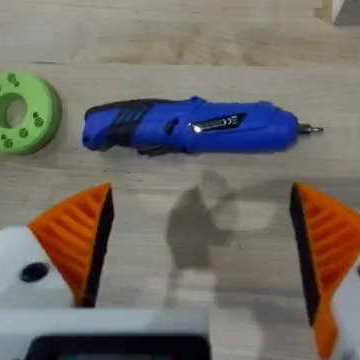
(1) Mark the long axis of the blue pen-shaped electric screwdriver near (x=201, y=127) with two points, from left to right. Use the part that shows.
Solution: (x=82, y=123) and (x=322, y=131)
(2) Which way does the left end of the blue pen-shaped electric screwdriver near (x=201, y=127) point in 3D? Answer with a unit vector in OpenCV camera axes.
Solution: x=-0.98, y=-0.06, z=0.20
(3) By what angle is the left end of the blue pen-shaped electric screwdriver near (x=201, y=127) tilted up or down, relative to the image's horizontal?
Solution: up by 2°
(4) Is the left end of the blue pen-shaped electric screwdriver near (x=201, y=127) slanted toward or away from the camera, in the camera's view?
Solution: away from the camera
